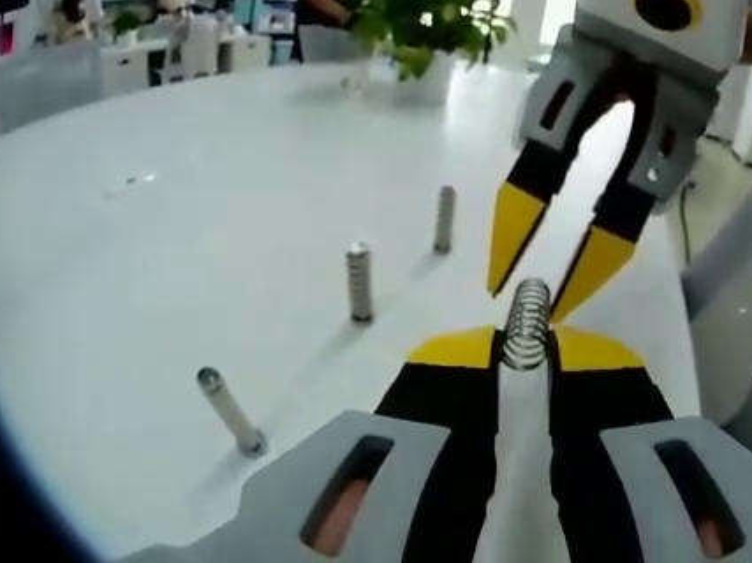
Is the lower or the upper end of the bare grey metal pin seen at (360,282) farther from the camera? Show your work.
Ends: lower (363,321); upper (358,243)
Axis, upper to lower (right, down, forward): [0.00, 0.77, 0.64]
Result: the lower end
